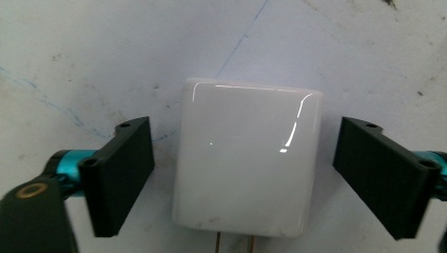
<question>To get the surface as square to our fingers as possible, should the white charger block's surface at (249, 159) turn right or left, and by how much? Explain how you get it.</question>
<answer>Normal (right, down, forward): x=-0.04, y=0.05, z=-1.00
Fingers: x=0.00, y=-0.30, z=0.95
Result: turn it right by 2°</answer>
